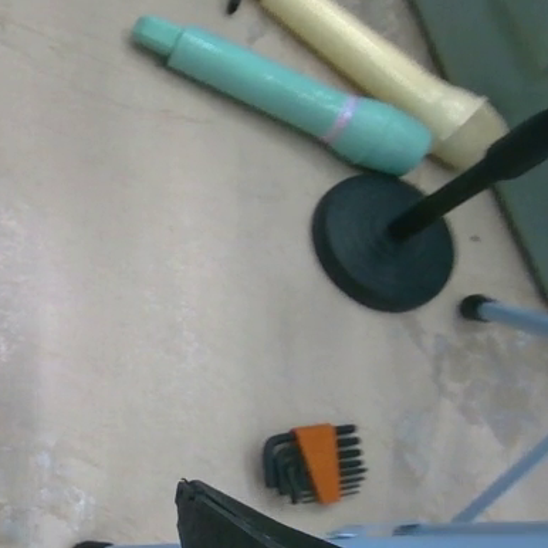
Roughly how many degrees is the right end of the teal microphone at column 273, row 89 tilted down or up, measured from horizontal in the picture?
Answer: down by 25°
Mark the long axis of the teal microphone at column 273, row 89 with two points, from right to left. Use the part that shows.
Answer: column 421, row 159 and column 135, row 24
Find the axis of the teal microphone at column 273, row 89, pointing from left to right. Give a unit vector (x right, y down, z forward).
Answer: (0.86, 0.47, 0.20)
